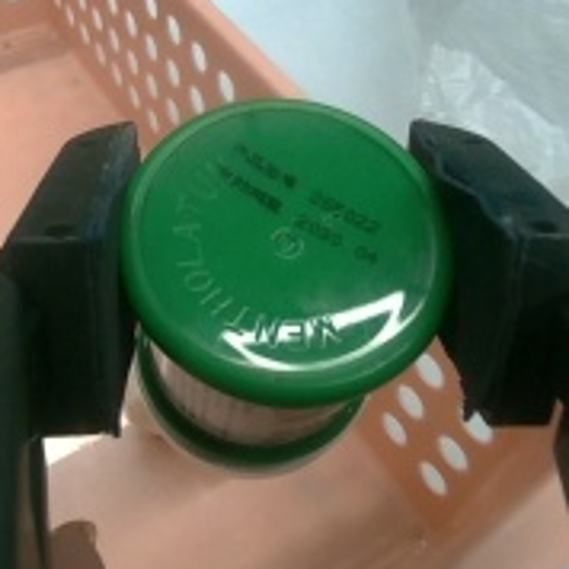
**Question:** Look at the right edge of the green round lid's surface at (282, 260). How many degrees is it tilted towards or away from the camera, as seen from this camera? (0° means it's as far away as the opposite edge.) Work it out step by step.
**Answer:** Normal (right, down, forward): [0.11, -0.39, -0.91]
Result: Away by 7 degrees.

